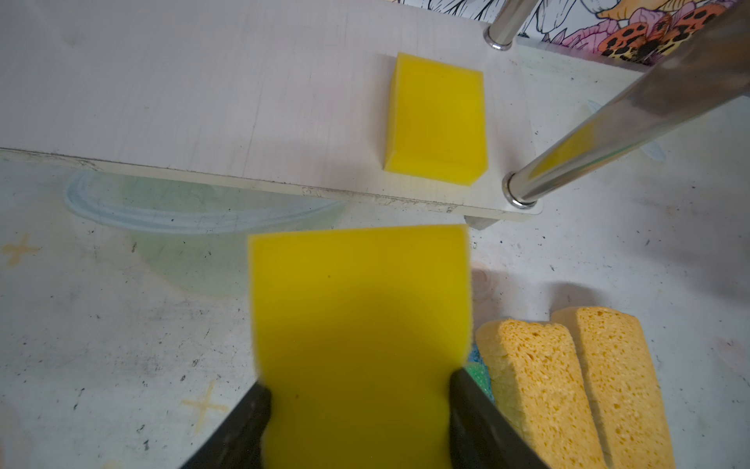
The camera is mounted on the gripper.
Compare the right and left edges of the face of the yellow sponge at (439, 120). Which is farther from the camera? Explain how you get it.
Normal (right, down, forward): [0.18, -0.27, -0.94]
Result: Right
